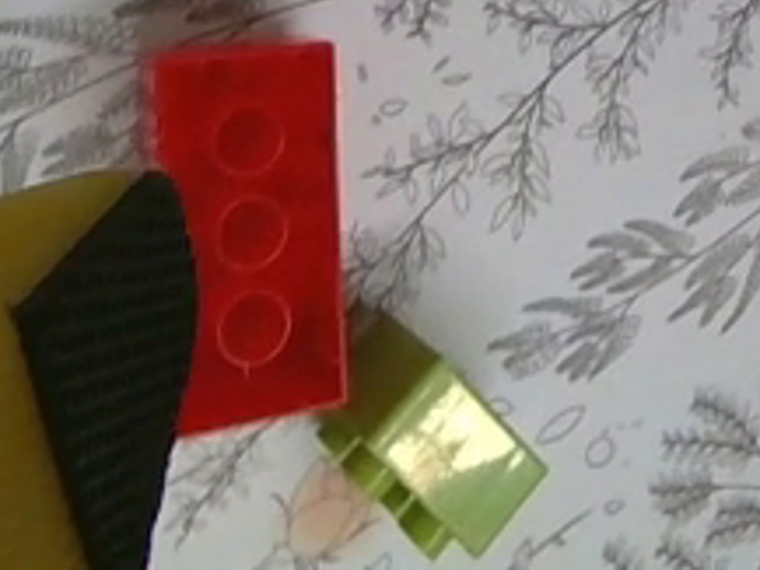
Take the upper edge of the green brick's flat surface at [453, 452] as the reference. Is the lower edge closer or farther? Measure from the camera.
Farther
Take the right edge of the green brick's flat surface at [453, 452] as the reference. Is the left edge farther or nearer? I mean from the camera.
Nearer
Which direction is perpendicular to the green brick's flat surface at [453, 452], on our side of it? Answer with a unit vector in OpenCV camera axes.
[0.31, 0.21, -0.93]
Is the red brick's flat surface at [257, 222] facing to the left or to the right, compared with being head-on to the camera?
Right
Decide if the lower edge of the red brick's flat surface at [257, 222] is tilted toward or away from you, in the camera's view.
Away
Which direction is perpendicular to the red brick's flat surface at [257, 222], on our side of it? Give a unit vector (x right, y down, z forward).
[0.29, 0.23, -0.93]
